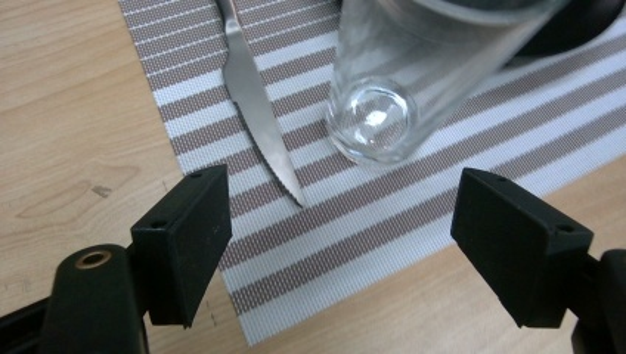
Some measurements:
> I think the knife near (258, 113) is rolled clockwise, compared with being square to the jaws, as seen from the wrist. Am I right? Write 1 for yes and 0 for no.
0
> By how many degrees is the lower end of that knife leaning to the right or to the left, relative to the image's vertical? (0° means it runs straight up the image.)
Right by 21 deg.
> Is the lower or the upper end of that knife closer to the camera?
Lower.
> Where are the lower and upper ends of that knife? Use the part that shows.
(296, 210) and (215, 0)
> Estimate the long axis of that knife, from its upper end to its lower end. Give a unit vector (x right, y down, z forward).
x=0.37, y=0.89, z=-0.28
